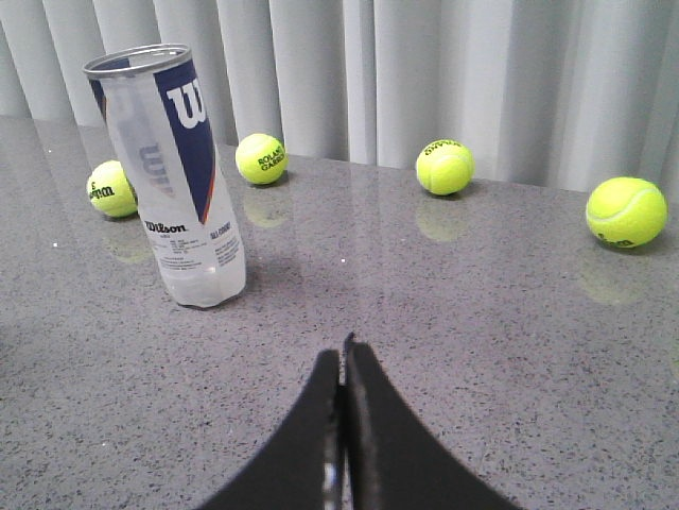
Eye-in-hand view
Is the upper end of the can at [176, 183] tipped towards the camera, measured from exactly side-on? yes
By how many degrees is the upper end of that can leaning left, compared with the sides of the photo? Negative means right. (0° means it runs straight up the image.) 18
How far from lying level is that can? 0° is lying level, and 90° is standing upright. 81 deg
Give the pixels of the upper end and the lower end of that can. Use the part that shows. [133, 48] and [214, 305]
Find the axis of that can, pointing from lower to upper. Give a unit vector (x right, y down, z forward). x=-0.08, y=-0.78, z=-0.62
